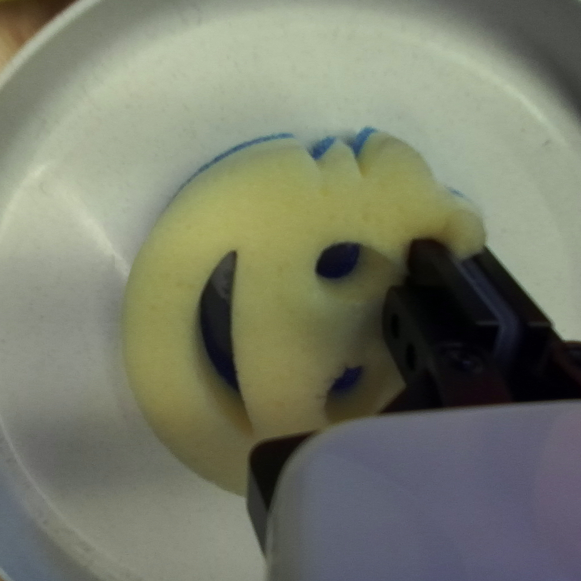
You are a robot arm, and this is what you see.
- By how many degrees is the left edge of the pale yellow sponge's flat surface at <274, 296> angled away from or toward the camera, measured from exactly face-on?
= 0°
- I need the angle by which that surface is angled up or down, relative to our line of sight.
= down by 19°
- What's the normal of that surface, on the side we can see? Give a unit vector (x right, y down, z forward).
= [0.02, 0.31, -0.95]
